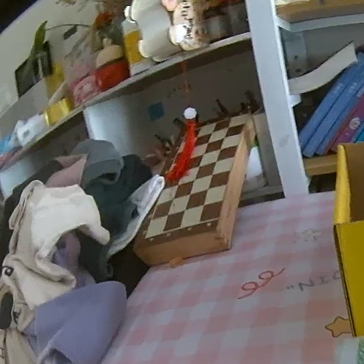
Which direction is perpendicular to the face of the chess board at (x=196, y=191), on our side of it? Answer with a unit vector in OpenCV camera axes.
x=-0.48, y=-0.69, z=-0.53
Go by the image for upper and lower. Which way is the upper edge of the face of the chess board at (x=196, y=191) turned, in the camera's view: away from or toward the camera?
Away.
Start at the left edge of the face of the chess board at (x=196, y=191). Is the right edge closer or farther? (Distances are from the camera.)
Closer.
